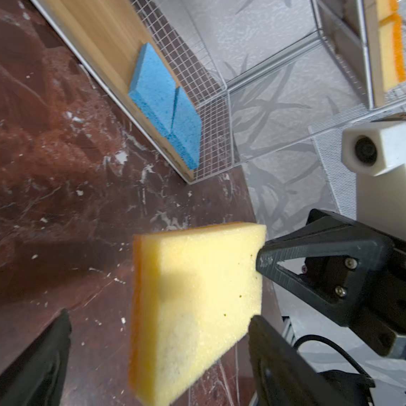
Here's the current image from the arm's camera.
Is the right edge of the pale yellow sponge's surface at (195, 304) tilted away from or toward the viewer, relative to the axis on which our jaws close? Away
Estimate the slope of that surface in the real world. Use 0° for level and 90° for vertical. 20 deg
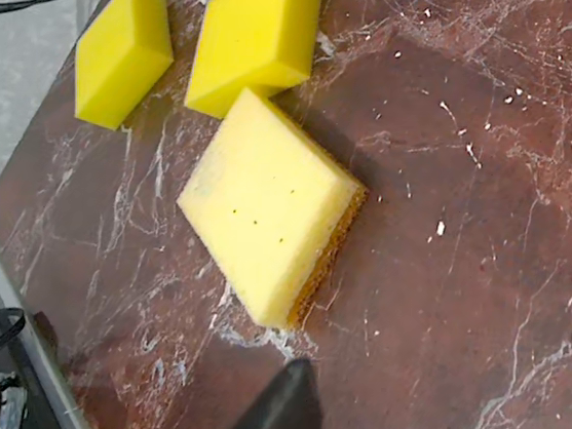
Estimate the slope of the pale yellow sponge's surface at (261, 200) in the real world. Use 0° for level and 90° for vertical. 1 deg
